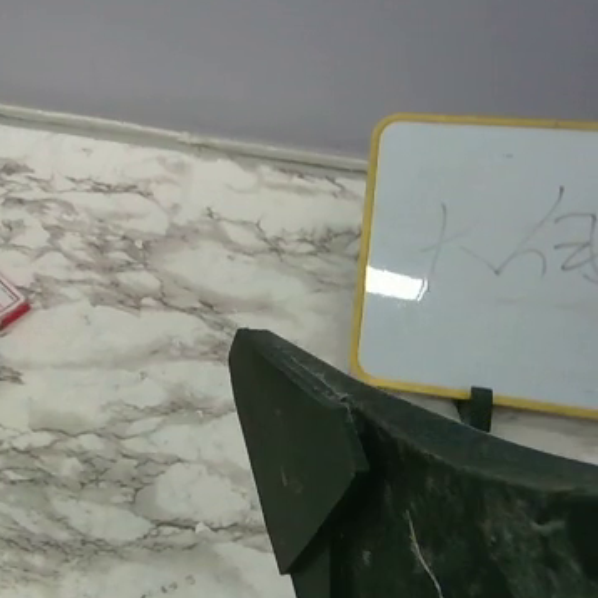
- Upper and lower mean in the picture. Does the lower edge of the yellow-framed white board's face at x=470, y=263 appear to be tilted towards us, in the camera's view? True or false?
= true
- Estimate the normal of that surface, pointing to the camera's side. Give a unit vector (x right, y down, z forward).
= [0.07, -0.08, -0.99]
